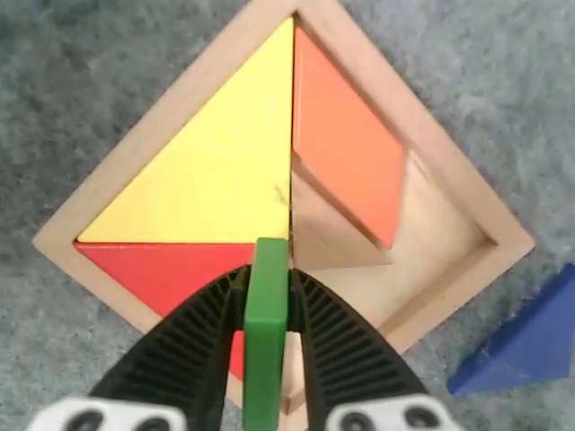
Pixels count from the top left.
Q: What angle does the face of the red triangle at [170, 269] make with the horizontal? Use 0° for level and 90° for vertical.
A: 4 deg.
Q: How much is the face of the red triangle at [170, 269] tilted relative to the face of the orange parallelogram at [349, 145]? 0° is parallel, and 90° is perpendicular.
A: 3 deg.
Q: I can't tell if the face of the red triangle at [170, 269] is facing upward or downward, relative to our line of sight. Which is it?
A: Down.
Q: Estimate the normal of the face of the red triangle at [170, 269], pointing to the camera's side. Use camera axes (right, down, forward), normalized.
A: [0.08, 0.32, -0.94]
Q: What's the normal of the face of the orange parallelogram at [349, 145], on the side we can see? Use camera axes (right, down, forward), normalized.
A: [0.12, 0.28, -0.95]
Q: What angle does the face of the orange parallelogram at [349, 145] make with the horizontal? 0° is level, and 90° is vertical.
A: 4 deg.
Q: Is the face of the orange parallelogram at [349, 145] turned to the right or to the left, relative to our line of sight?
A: Right.
